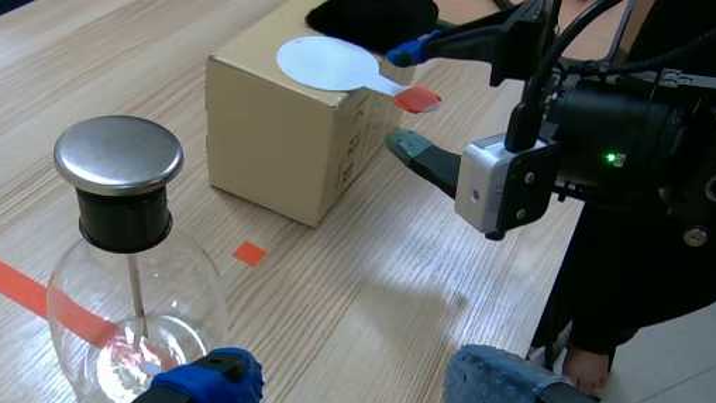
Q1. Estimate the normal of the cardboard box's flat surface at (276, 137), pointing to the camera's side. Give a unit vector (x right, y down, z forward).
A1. [-0.37, 0.51, -0.78]

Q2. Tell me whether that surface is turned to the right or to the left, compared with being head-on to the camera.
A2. To the left.

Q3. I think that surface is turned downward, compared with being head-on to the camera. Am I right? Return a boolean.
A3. True

